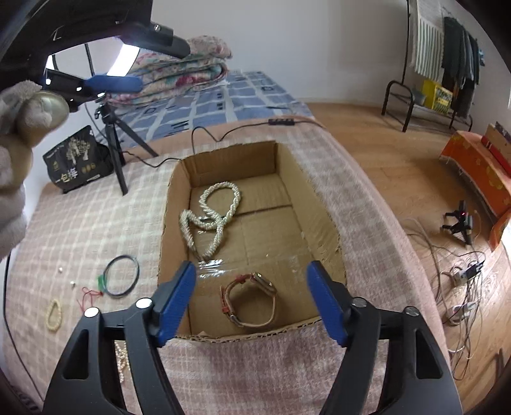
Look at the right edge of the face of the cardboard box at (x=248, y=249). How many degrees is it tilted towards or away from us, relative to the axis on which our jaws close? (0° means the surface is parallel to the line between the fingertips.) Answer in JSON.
{"direction": "towards", "degrees": 5}
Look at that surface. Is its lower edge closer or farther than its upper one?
Closer
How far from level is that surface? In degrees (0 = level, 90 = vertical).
2 degrees
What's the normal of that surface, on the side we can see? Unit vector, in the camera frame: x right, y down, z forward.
[-0.07, -0.67, -0.74]
